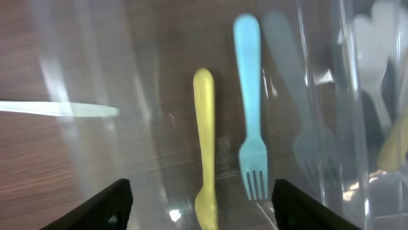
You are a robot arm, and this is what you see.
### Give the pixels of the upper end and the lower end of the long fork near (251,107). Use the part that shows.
(246,13) and (256,199)

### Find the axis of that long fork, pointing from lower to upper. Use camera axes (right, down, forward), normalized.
[-0.08, -0.99, -0.14]

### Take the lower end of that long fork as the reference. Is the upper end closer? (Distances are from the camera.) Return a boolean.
true

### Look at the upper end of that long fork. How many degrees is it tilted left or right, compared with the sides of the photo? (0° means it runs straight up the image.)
left by 3 degrees

